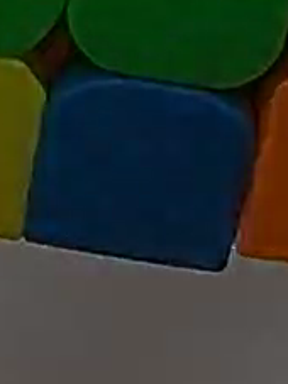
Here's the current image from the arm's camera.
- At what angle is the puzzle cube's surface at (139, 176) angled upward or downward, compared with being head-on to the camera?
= 27 degrees down
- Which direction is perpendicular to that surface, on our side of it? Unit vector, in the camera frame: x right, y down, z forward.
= [-0.01, 0.46, -0.89]
